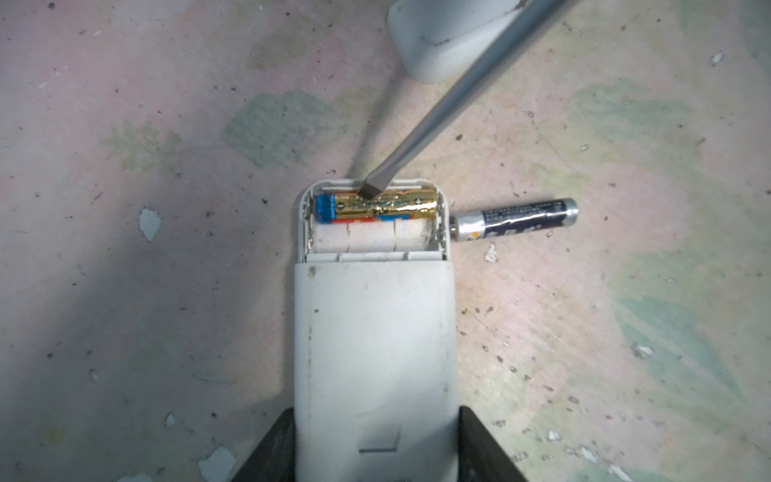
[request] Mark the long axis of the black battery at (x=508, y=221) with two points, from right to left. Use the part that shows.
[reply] (x=578, y=210) and (x=451, y=230)
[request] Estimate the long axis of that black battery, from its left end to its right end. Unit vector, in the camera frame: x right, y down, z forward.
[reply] x=0.99, y=-0.15, z=0.02
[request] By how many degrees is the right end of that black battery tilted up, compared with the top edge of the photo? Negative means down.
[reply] 9
